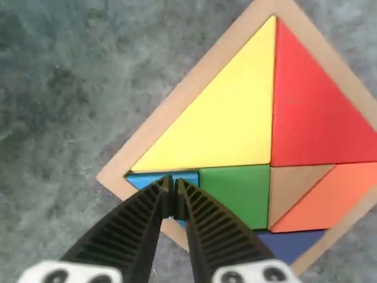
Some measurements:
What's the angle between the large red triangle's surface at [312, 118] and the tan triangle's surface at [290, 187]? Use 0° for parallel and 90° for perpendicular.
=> 1°
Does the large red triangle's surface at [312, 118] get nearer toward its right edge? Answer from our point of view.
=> no
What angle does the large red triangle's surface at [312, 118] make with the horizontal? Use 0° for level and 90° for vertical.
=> 1°
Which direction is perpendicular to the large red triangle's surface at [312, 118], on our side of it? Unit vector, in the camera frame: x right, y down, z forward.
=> [0.10, 0.20, -0.98]
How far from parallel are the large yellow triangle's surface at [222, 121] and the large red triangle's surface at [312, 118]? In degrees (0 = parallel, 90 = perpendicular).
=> 3°
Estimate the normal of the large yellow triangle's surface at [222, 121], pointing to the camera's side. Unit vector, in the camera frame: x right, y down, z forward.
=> [0.05, 0.20, -0.98]
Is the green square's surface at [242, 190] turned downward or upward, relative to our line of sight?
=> down
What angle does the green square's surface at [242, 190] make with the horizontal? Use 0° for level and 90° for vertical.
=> 2°
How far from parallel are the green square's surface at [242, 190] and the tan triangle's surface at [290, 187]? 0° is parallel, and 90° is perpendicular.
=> 2°
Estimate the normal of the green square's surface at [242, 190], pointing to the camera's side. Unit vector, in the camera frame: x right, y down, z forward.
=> [0.05, 0.20, -0.98]
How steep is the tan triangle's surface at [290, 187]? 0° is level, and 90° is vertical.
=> 0°
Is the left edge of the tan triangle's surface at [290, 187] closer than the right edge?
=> yes
